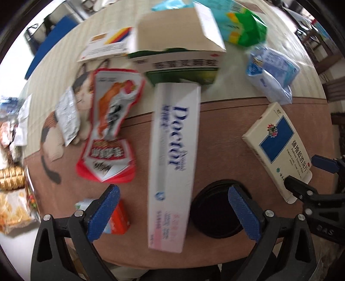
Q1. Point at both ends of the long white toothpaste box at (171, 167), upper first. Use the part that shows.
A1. (177, 81) and (165, 252)

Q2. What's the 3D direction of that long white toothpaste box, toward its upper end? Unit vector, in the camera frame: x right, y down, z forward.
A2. x=0.07, y=-1.00, z=0.00

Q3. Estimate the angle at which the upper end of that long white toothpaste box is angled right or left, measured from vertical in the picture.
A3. 4° right

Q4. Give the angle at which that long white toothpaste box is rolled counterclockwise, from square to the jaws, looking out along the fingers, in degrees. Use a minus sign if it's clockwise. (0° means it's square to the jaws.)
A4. -4

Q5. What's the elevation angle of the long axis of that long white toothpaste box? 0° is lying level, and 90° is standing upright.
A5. 1°

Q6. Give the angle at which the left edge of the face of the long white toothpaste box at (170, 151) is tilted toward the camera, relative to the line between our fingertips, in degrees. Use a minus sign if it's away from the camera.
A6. -7

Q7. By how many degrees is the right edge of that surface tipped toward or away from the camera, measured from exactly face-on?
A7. 7° toward

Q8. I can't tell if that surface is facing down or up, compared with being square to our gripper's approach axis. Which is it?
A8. up

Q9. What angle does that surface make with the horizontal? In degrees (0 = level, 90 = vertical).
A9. 2°

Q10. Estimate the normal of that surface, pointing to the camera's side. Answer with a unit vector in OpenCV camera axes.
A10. x=-0.11, y=-0.02, z=-0.99

